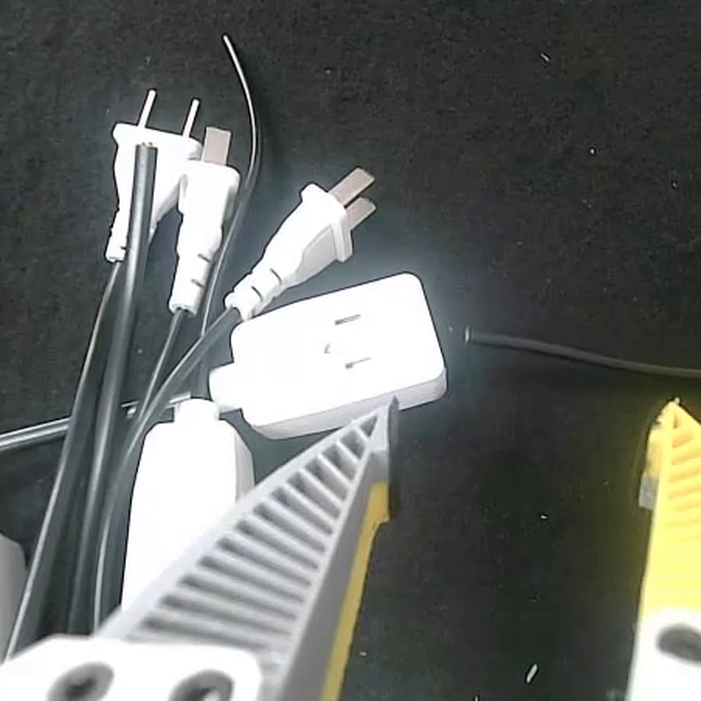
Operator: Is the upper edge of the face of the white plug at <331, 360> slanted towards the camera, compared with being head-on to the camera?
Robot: no
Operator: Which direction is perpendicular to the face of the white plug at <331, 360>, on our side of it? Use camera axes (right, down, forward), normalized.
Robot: (-0.12, -0.39, -0.91)
